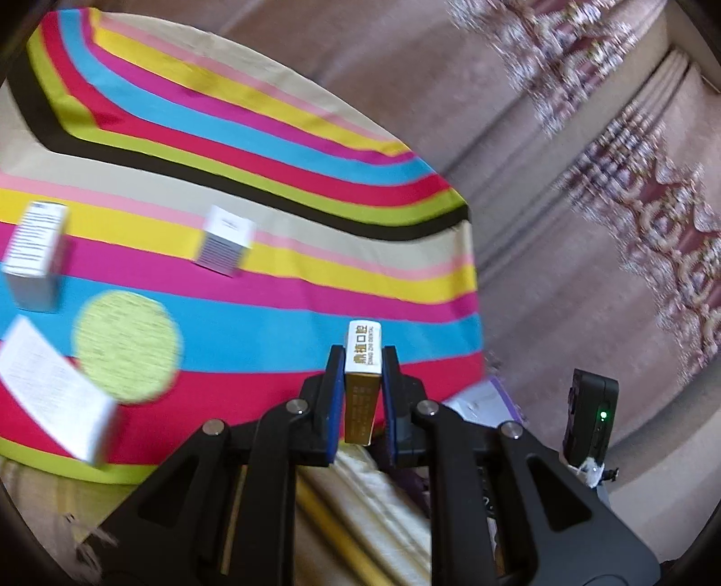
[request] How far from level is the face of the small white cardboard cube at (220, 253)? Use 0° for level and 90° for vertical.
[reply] 86°
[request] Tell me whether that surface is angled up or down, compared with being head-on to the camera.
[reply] down
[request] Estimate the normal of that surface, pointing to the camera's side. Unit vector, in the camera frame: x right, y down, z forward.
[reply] [0.23, 0.71, -0.66]
